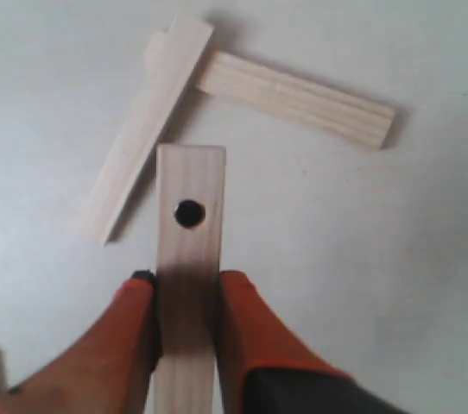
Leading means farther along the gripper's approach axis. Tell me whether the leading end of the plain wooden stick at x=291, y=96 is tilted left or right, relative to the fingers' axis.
Left
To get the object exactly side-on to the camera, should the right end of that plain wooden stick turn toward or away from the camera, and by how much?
Turn it 4° away from the camera
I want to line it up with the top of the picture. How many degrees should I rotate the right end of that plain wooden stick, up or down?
Turn it 18° up
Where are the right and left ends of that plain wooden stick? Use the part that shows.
x=389, y=128 and x=199, y=66
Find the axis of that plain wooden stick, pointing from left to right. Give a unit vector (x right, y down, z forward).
(0.93, 0.37, -0.09)
